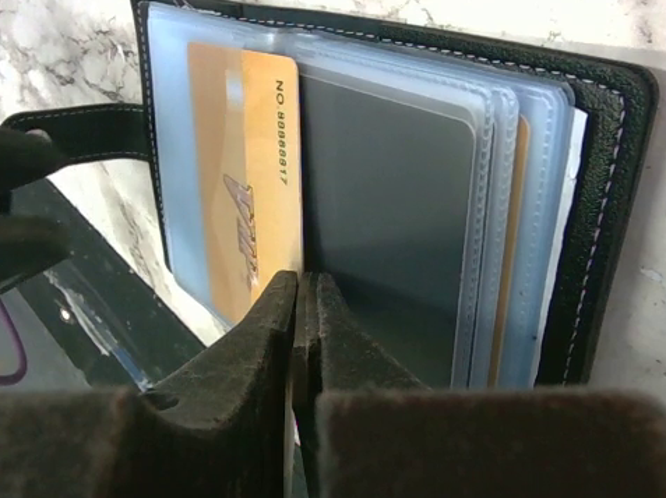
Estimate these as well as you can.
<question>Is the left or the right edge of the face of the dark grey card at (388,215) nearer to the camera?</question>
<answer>the right edge</answer>
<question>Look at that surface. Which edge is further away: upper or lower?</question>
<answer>the lower edge</answer>
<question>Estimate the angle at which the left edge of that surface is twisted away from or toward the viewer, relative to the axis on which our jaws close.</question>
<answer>46° away from the viewer</answer>
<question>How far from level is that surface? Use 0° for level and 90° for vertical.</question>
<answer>1°</answer>
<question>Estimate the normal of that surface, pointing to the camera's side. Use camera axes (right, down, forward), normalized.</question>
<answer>x=-0.71, y=0.32, z=-0.62</answer>
